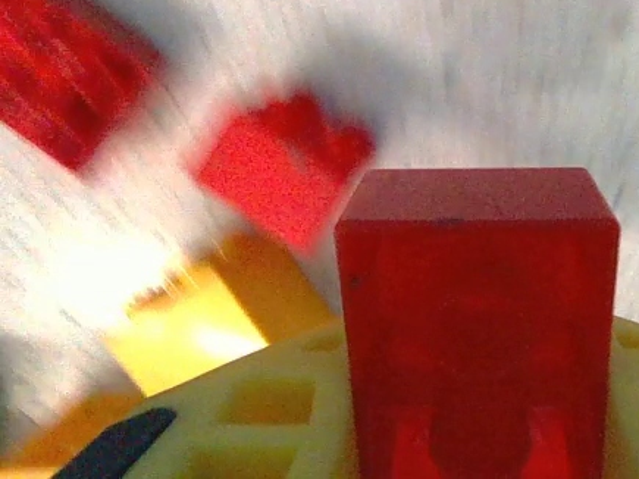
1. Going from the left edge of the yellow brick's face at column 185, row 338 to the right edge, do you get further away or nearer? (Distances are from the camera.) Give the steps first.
Normal (right, down, forward): (-0.28, 0.28, -0.92)
Result: Nearer.
